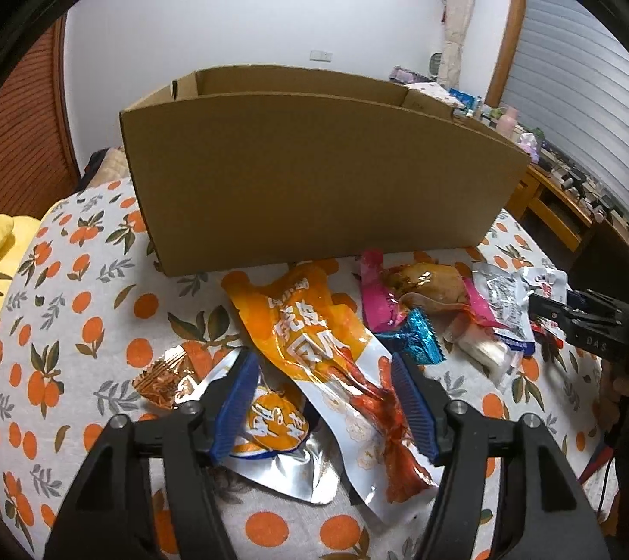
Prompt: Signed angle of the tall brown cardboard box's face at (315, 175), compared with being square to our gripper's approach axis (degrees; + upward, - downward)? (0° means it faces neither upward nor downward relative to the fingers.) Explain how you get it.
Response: Normal (right, down, forward): [0.24, 0.79, -0.57]
Fingers: [0.03, -0.24, 0.97]
Result: -40

